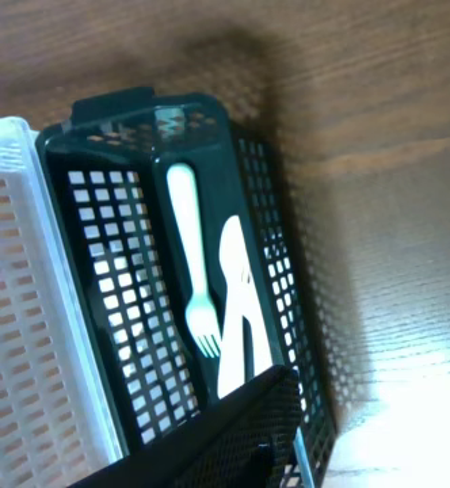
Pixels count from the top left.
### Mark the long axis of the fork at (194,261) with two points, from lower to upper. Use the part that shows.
(208,358) and (181,164)

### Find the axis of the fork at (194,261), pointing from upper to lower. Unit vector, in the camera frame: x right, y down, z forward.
[0.12, 0.99, 0.05]

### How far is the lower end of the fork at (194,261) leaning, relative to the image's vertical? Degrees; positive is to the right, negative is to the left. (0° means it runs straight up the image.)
8

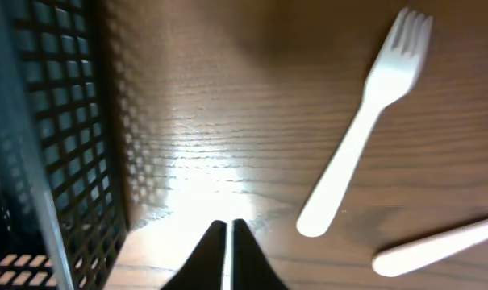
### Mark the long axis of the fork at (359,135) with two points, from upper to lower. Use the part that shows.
(425,12) and (304,235)

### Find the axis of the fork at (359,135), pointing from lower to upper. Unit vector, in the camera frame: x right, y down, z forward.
[0.35, -0.89, -0.31]

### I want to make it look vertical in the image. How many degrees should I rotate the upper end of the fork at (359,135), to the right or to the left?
turn it left by 28 deg

